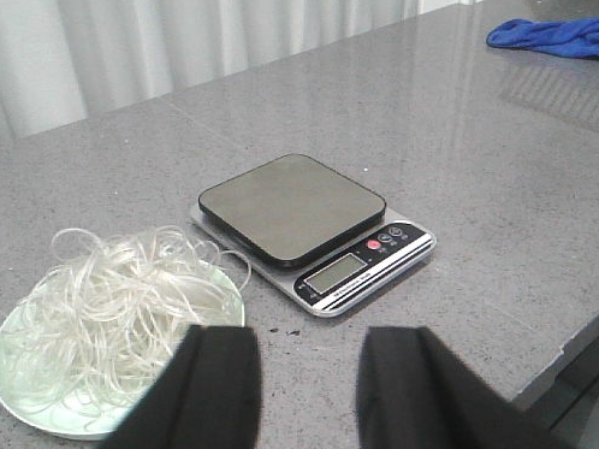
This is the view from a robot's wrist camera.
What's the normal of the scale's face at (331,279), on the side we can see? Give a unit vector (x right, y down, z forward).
x=0.06, y=-0.76, z=-0.65

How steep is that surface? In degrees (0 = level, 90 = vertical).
7°

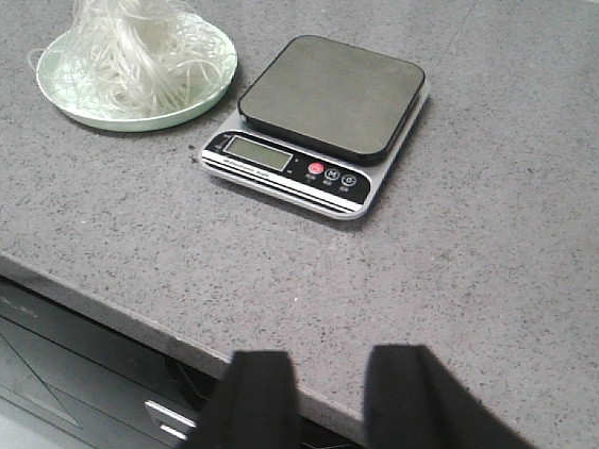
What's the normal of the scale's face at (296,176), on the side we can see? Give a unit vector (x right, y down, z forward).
x=-0.03, y=-0.57, z=-0.82

